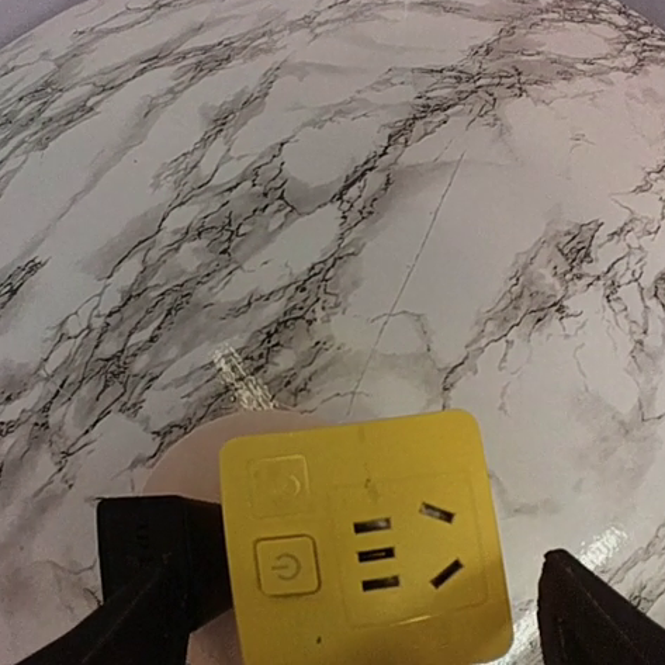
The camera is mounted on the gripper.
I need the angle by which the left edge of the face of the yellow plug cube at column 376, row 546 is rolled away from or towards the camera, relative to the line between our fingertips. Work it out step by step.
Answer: Normal (right, down, forward): [0.00, -0.39, -0.92]
Line between the fingertips: [1.00, -0.02, -0.06]
Result: 4 deg towards
